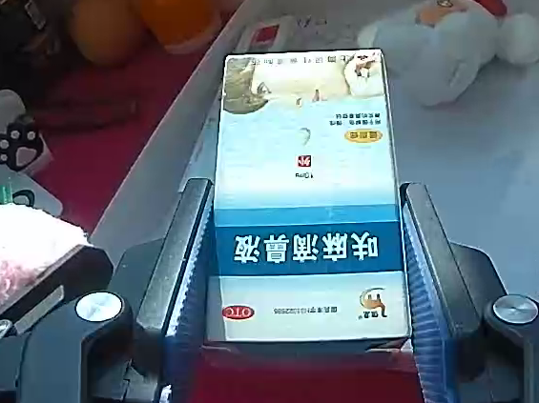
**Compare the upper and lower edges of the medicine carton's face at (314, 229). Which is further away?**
upper

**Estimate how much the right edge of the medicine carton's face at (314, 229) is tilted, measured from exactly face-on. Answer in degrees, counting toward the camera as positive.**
0

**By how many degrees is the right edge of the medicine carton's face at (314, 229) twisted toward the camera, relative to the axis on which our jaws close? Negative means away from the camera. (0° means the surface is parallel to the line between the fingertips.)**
1

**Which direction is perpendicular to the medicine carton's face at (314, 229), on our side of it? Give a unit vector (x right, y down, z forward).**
[-0.07, -0.39, -0.92]

